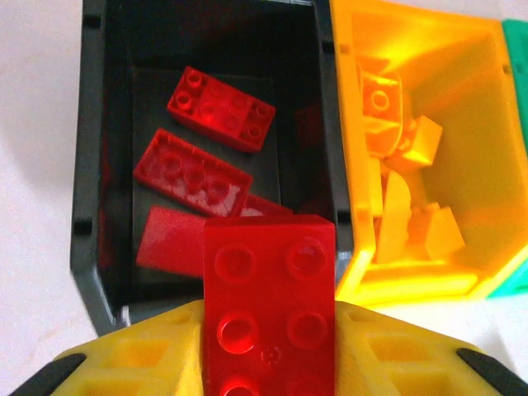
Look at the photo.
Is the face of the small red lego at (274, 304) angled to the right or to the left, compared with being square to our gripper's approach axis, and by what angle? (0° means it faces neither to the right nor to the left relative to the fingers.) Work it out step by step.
Normal (right, down, forward): [0.03, 0.04, -1.00]
Fingers: [0.01, -0.43, 0.90]
Result: Right by 3 degrees

